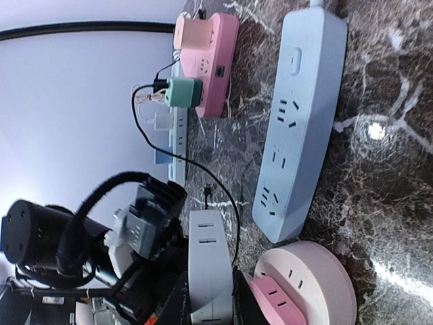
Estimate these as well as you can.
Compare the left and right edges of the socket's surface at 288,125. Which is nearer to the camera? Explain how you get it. Normal (right, down, forward): (-0.93, 0.03, -0.36)
Result: right
